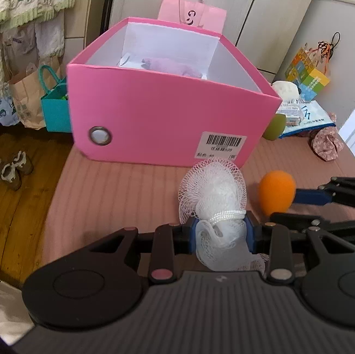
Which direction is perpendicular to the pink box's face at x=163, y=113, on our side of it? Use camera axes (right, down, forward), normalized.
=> x=0.06, y=0.80, z=-0.60
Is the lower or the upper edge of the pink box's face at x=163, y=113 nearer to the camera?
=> the upper edge
